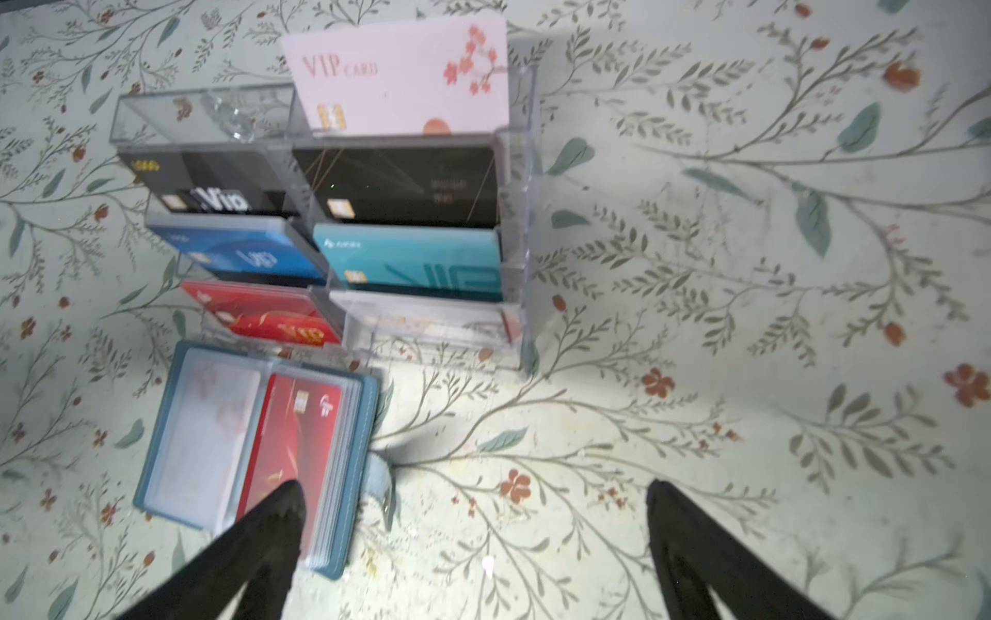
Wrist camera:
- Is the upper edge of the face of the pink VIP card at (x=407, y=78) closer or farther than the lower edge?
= Closer.
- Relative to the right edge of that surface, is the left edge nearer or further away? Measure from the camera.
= Further away.
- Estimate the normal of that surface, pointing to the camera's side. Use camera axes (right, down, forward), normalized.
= (-0.19, 0.62, -0.76)
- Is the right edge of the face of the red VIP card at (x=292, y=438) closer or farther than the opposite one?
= Closer.
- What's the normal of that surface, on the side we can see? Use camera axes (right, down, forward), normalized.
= (-0.22, -0.20, -0.96)
